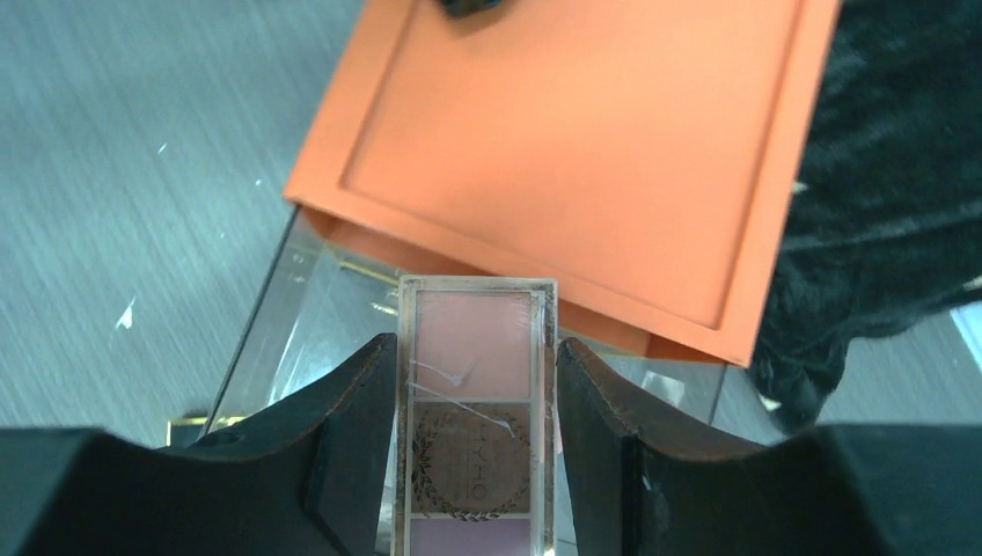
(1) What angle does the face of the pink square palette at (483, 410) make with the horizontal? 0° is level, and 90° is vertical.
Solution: 6 degrees.
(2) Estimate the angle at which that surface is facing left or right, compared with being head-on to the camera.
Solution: Right by 7 degrees.
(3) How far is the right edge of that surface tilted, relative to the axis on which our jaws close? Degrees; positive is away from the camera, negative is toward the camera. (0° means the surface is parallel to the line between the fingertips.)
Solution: 7
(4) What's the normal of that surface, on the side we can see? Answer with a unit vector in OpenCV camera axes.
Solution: [0.14, -0.02, -0.99]
